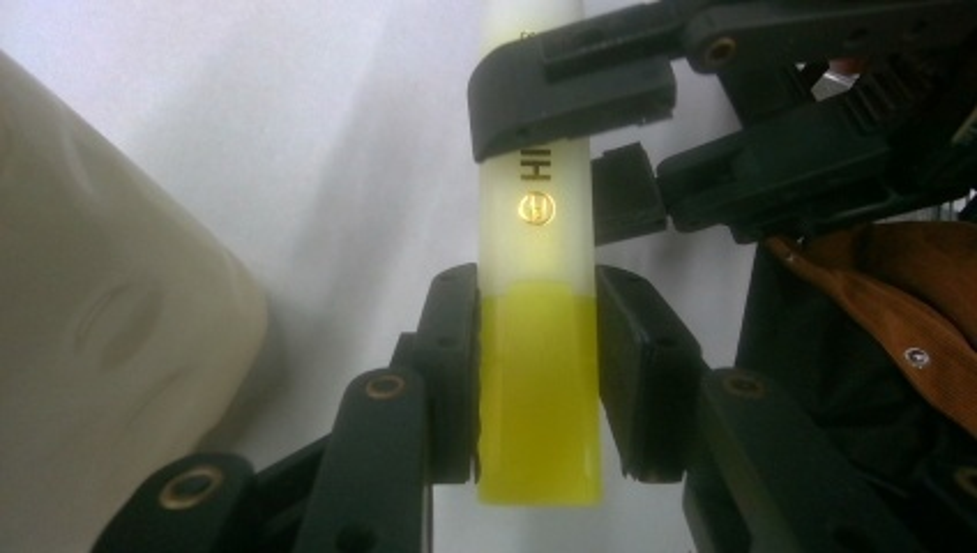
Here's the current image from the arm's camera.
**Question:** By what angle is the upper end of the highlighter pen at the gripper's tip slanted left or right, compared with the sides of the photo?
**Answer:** Left by 2°

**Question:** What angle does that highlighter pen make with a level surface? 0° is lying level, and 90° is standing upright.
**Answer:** 3°

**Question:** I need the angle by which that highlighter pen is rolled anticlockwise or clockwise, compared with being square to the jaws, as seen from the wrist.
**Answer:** Anticlockwise by 1°

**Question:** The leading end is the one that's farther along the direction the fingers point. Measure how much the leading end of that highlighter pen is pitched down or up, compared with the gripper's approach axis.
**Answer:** Up by 60°

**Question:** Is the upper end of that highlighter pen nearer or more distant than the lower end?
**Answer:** More distant

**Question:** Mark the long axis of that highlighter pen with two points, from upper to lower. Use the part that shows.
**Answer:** column 534, row 142 and column 545, row 504

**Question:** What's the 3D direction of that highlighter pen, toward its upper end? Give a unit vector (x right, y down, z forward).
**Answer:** [-0.01, -0.98, 0.21]

